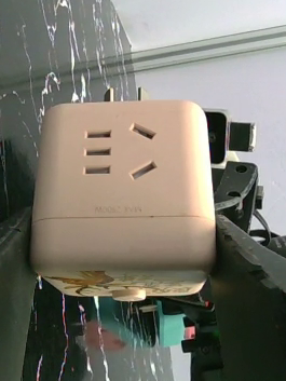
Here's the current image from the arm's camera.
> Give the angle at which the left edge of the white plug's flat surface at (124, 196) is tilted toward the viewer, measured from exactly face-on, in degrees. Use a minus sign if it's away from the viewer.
-3
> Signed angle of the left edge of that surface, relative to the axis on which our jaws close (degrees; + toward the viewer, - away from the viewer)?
-2
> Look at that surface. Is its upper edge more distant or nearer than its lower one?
more distant
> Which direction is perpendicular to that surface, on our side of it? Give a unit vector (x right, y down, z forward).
[0.00, -0.35, -0.94]
